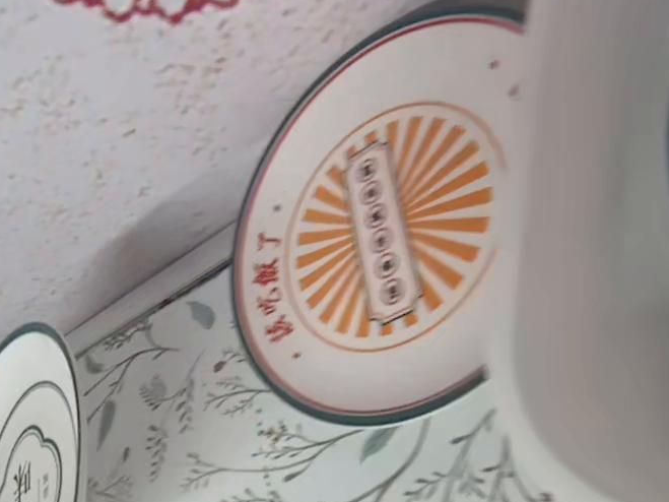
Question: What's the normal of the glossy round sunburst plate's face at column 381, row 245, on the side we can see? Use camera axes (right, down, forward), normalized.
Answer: x=-0.54, y=-0.34, z=-0.77

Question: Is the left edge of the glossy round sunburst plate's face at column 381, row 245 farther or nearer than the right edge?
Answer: Farther

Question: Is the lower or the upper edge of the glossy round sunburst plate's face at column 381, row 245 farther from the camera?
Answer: The upper edge

